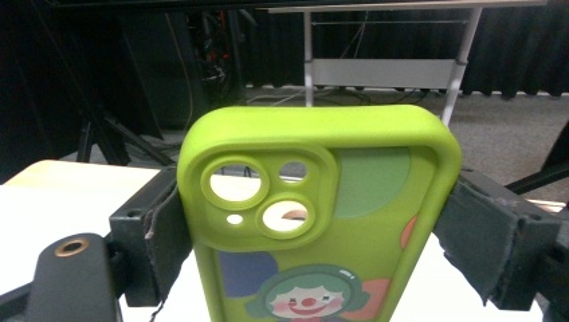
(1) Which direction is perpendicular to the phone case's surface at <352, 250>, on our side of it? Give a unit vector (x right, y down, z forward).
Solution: [0.07, 0.52, -0.85]
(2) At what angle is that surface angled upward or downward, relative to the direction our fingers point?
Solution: 13° down
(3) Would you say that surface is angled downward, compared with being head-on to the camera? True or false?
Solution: true
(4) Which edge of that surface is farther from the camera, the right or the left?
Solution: right
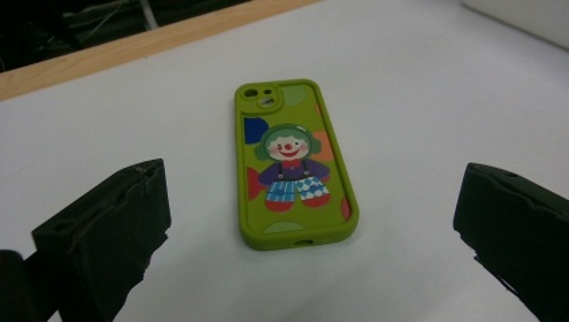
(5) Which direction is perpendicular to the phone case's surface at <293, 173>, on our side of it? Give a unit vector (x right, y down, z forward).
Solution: [-0.02, -0.61, -0.79]
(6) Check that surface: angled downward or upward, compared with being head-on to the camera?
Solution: up
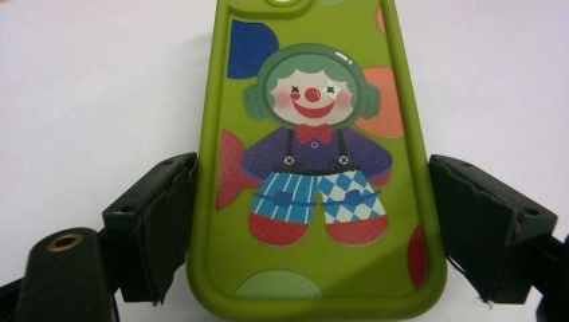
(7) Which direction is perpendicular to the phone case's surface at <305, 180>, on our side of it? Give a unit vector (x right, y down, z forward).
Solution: [0.02, -0.37, -0.93]
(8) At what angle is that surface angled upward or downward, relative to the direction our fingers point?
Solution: 39° up
